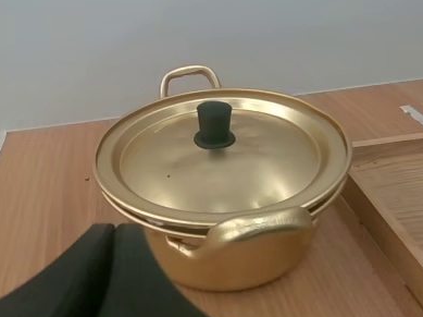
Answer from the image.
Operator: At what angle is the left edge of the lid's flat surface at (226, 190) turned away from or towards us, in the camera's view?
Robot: Away from us by 3 degrees
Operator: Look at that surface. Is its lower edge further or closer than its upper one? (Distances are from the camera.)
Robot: Closer
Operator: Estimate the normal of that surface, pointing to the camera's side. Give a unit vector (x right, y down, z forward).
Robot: (-0.06, -0.81, -0.58)
